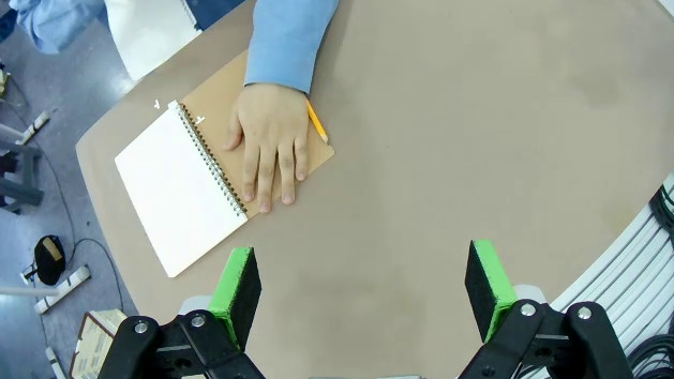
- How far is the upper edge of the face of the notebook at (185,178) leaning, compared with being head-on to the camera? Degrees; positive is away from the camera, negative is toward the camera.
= 12
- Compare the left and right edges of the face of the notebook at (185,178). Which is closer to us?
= the right edge
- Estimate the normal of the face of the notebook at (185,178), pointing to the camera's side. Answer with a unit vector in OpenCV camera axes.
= x=-0.19, y=-0.15, z=-0.97
